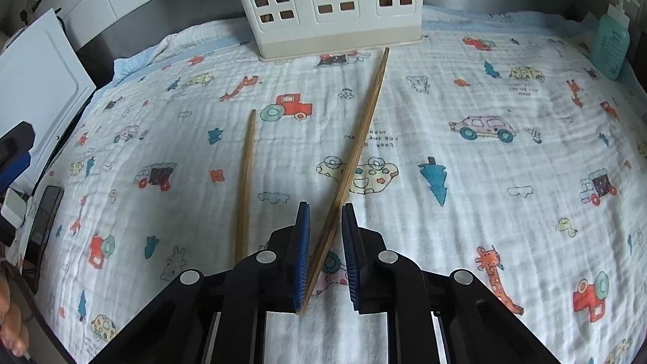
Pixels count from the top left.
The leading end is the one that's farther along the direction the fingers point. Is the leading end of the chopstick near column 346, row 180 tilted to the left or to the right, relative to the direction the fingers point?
to the right
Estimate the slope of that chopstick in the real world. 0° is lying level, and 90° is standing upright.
0 deg
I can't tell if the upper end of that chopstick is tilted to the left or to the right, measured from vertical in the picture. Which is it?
to the right
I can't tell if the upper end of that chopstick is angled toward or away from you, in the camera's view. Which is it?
away from me
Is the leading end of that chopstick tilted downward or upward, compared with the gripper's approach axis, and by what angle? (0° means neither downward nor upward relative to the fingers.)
39 deg upward
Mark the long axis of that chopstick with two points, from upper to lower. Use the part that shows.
column 387, row 47 and column 298, row 310
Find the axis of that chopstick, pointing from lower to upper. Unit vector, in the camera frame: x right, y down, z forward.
x=0.33, y=-0.83, z=0.45
